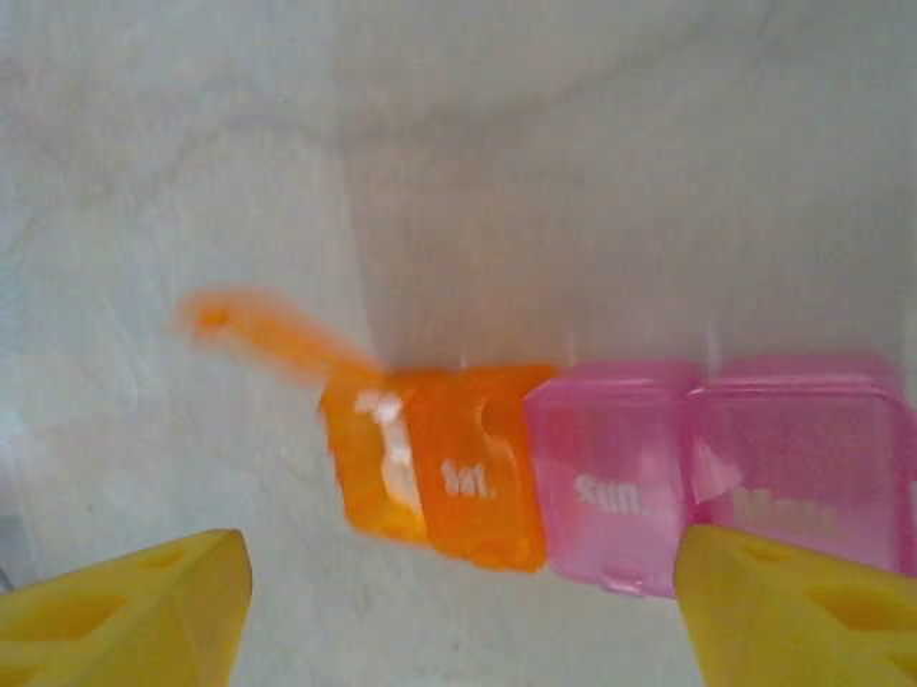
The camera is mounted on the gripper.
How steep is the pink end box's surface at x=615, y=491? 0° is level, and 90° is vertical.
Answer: 5 degrees
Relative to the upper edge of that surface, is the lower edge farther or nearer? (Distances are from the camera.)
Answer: farther
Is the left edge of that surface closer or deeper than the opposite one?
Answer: deeper
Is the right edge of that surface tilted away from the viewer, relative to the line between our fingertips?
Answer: no
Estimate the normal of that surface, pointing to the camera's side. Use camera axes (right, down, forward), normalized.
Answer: (-0.56, 0.22, -0.80)
